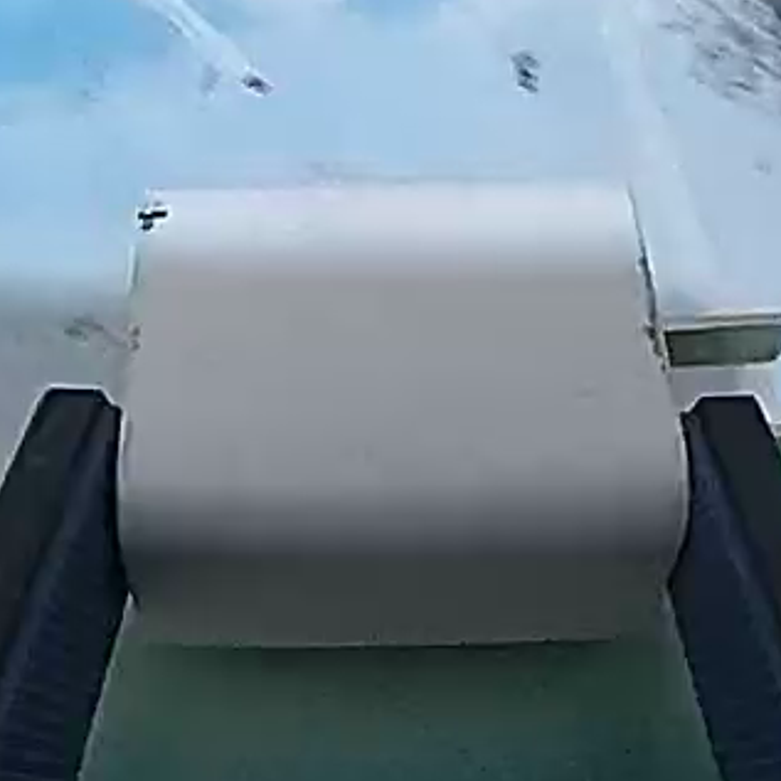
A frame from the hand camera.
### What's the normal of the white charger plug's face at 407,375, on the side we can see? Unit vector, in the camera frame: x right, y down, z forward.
[0.00, -0.54, -0.84]

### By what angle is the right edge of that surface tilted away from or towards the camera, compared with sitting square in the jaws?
1 degree towards.

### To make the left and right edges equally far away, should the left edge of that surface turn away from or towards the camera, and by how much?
Turn it 1 degree away from the camera.

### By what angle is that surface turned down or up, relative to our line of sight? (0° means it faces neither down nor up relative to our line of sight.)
34 degrees up.

